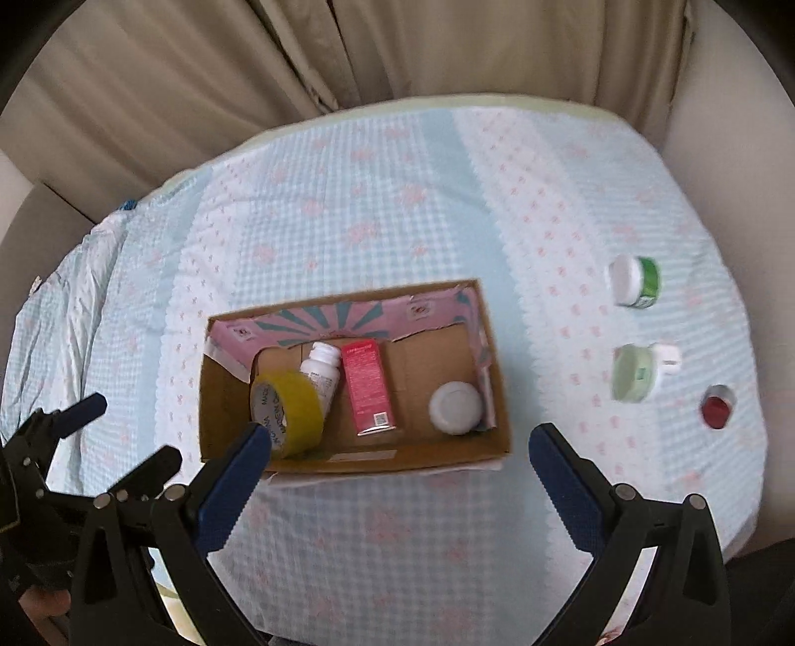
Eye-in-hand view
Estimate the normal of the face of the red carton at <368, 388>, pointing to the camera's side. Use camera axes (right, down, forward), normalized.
[-0.11, -0.34, -0.93]
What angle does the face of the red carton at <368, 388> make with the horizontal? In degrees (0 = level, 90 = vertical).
3°
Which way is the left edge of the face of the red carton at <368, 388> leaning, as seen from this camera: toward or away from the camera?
away from the camera
